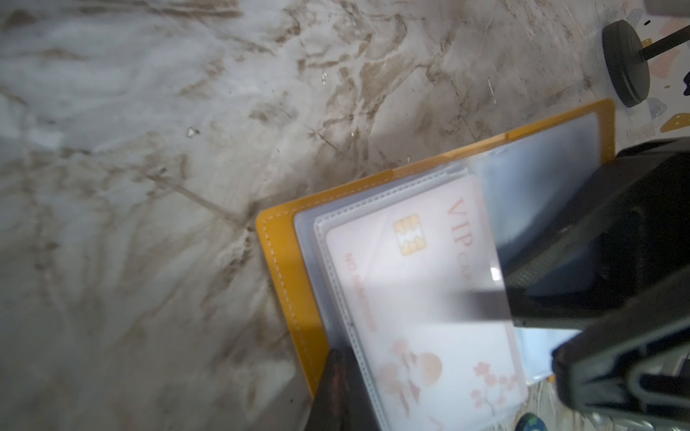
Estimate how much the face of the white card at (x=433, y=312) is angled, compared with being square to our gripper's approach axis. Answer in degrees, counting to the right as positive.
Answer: 8
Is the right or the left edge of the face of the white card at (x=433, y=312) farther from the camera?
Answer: right
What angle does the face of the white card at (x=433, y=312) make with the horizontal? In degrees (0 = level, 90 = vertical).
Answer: 22 degrees
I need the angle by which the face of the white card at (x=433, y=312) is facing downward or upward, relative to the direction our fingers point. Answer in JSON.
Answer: {"direction": "up", "degrees": 22}
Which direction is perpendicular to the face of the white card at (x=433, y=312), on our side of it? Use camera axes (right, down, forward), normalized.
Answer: x=0.16, y=0.03, z=-0.99
